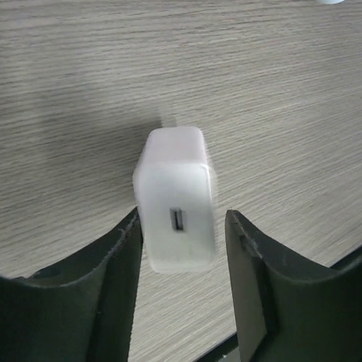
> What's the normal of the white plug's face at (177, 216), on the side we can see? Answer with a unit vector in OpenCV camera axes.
(-0.02, 0.38, -0.93)
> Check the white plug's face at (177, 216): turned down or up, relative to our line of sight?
down
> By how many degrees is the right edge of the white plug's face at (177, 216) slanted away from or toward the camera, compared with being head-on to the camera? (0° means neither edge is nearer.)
toward the camera by 2 deg
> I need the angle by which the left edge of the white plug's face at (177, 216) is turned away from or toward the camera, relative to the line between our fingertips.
0 deg
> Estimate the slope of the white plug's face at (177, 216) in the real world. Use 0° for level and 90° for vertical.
33 deg
